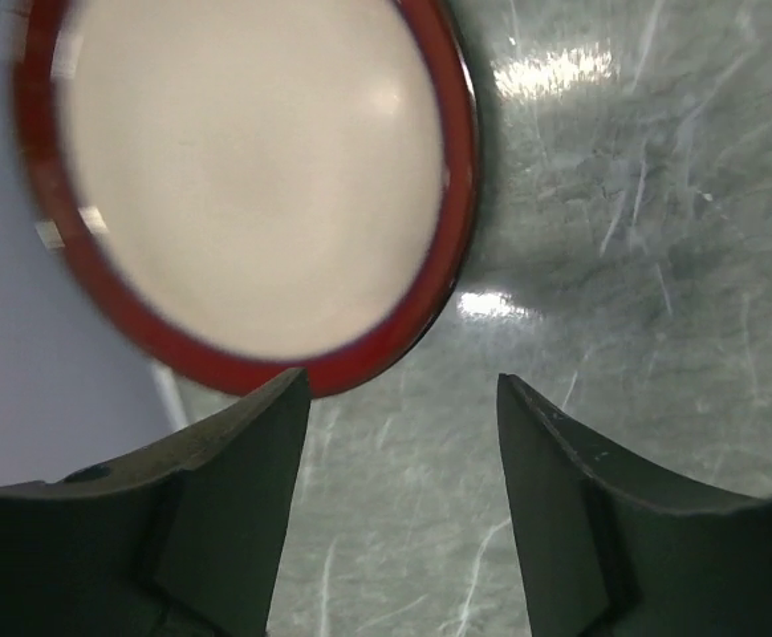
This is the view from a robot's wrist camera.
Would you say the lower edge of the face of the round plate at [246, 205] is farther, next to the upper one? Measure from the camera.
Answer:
yes
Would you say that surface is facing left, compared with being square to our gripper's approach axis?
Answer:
yes
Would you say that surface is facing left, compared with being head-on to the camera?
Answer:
yes
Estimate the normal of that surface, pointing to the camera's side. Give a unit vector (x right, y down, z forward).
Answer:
(-0.31, 0.33, -0.89)
